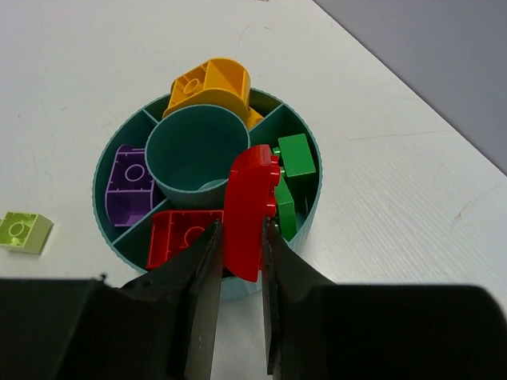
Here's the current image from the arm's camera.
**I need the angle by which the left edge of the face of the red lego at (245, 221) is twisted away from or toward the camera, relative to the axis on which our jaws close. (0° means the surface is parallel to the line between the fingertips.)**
0 deg

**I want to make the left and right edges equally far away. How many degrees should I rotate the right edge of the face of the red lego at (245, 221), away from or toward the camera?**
Turn it away from the camera by 2 deg

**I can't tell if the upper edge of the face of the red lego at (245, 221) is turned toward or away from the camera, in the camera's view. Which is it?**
Toward

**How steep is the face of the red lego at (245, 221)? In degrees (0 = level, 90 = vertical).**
48 deg

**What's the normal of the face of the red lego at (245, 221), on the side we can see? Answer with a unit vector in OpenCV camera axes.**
(-0.01, 0.34, -0.94)

